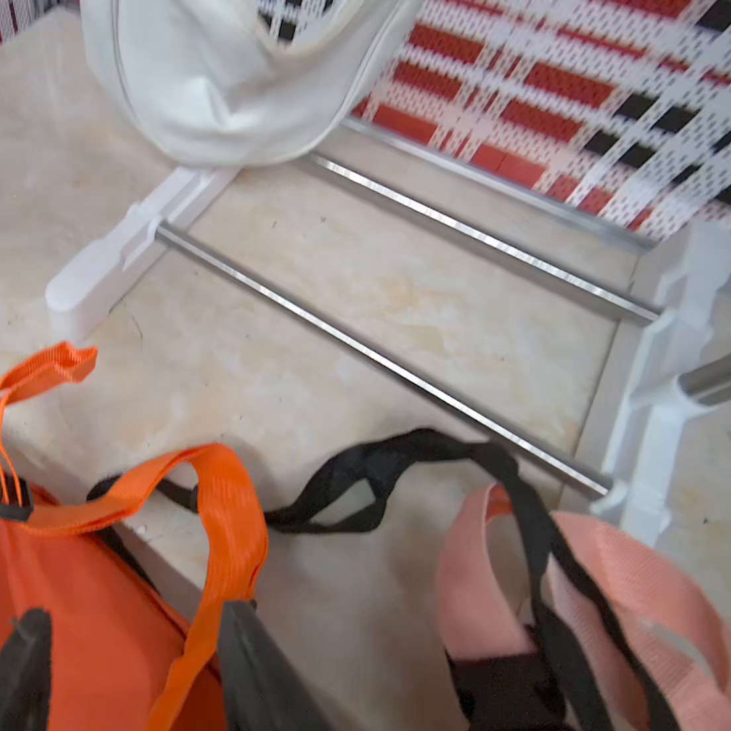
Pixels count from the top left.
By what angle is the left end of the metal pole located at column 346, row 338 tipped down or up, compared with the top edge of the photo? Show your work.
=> Ends: left column 157, row 227; right column 608, row 492
Result: up by 31 degrees
